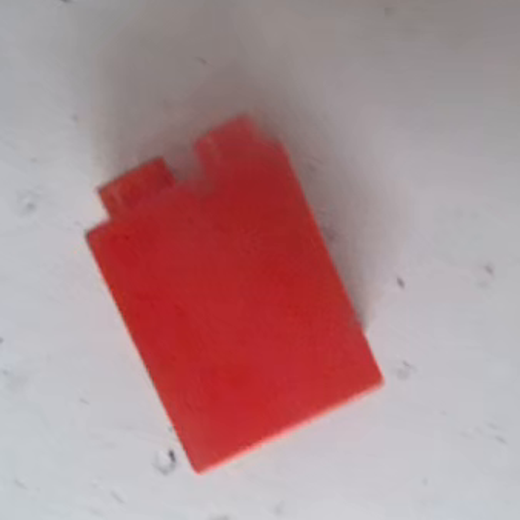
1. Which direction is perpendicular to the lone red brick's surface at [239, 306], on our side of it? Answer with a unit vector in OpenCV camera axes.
[0.00, 0.13, -0.99]
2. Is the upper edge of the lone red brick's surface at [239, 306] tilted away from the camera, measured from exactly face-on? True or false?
false
